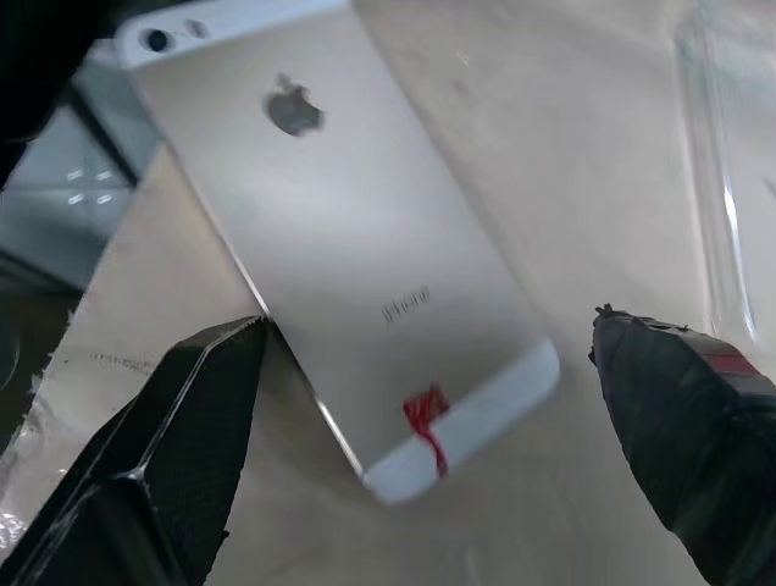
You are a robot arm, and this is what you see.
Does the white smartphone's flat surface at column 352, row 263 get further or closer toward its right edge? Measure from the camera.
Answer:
further
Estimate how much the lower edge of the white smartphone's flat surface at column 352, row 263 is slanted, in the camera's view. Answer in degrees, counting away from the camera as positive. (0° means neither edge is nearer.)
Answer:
-17
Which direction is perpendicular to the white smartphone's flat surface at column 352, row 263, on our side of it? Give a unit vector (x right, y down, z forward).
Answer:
[0.28, -0.23, -0.93]
